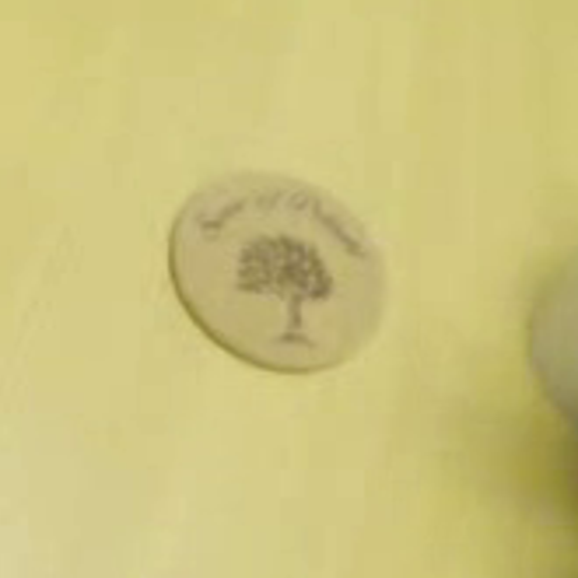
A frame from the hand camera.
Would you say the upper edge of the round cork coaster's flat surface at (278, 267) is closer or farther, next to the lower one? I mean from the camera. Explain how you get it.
Normal (right, down, forward): x=0.48, y=-0.44, z=-0.76
Result: Farther.
